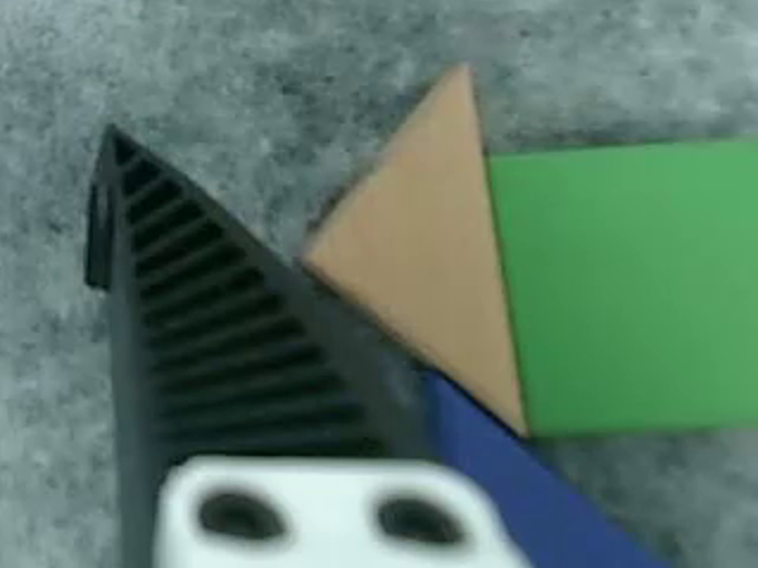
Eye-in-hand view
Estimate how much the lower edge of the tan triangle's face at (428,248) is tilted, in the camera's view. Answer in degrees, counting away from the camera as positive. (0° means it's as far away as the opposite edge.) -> -3
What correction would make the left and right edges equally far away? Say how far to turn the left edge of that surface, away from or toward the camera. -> turn it 16° away from the camera
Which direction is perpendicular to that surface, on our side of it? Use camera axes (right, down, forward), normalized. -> (0.24, -0.01, -0.97)
